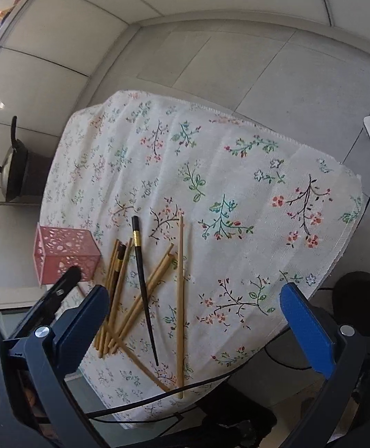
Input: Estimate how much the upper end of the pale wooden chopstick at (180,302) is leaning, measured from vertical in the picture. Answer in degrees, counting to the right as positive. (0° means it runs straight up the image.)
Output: 0
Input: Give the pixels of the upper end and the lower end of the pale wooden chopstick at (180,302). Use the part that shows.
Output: (181,215) and (181,387)
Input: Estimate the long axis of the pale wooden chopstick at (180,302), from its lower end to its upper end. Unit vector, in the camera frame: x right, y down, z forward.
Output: x=0.02, y=-1.00, z=0.06
